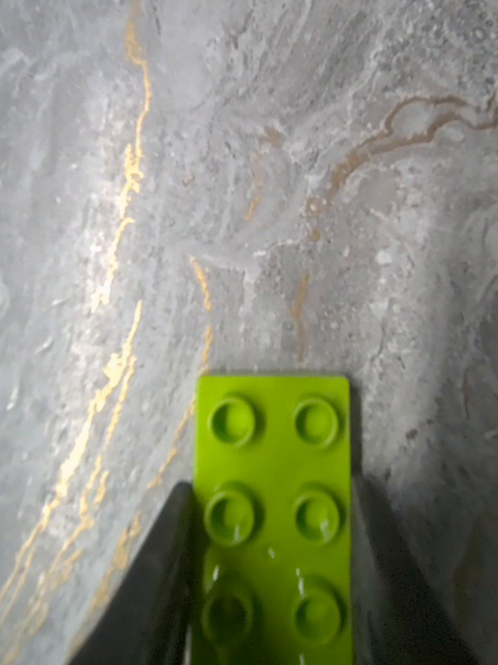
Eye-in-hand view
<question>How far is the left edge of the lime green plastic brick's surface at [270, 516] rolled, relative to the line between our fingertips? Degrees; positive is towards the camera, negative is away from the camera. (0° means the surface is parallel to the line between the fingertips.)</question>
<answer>-1</answer>
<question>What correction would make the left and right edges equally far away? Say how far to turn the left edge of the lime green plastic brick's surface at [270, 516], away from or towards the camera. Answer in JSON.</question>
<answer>{"turn": "towards", "degrees": 2}</answer>
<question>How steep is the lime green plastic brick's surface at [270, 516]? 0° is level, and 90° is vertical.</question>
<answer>4°.</answer>
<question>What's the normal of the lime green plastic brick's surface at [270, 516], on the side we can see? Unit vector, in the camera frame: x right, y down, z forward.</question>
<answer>x=-0.08, y=-0.03, z=-1.00</answer>
